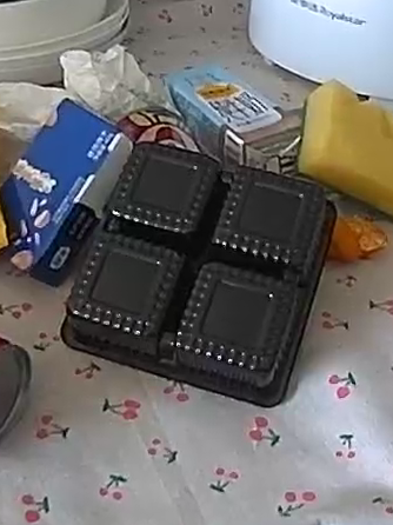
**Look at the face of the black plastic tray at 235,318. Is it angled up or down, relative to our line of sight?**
up

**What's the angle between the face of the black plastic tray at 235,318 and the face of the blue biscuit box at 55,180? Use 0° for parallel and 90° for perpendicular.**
27°

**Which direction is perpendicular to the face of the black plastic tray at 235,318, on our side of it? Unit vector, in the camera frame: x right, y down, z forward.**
x=-0.03, y=-0.39, z=-0.92

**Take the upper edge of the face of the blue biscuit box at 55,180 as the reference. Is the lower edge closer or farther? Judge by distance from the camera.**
closer

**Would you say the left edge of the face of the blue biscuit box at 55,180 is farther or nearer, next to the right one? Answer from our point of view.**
farther

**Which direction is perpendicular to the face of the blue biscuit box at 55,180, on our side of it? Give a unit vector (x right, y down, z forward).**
x=-0.49, y=-0.31, z=-0.82

